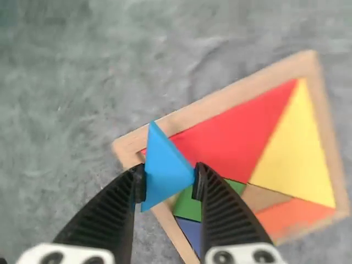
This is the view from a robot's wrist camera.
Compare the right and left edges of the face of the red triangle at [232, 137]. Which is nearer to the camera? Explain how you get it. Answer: Normal (right, down, forward): x=0.15, y=0.34, z=-0.93
Result: the left edge
